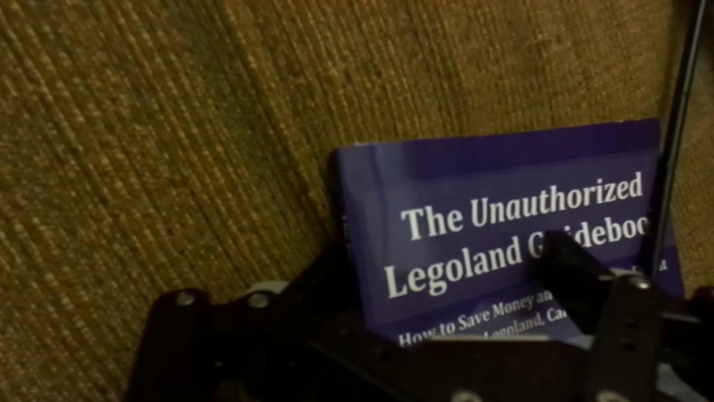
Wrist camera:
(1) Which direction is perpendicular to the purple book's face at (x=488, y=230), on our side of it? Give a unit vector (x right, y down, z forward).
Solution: [0.34, -0.07, -0.94]
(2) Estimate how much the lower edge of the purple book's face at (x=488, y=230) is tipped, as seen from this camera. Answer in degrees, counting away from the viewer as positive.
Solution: -1
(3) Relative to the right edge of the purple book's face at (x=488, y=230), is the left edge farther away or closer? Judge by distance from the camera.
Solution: Closer
